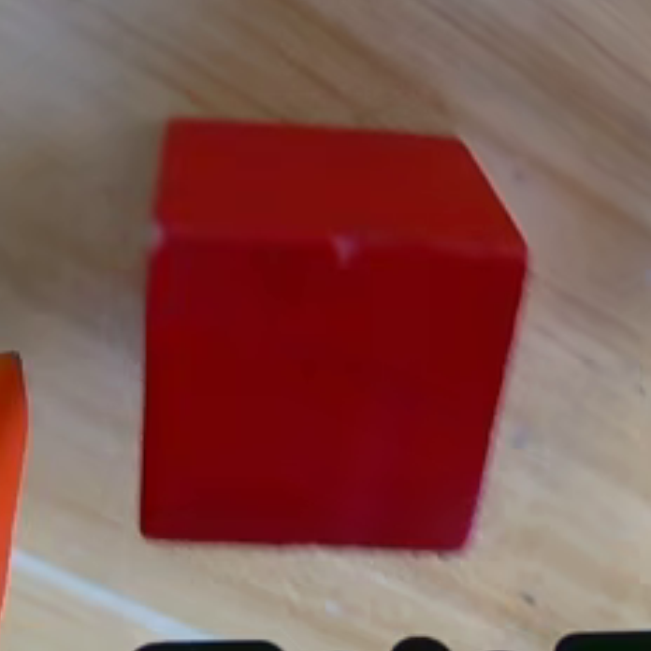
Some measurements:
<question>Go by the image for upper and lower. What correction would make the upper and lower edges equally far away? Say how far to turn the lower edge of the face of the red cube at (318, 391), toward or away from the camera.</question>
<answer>Turn it 31° toward the camera</answer>
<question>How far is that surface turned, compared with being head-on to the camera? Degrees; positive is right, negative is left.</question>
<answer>6</answer>
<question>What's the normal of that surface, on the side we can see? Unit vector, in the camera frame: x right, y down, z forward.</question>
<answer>(0.10, 0.46, -0.88)</answer>
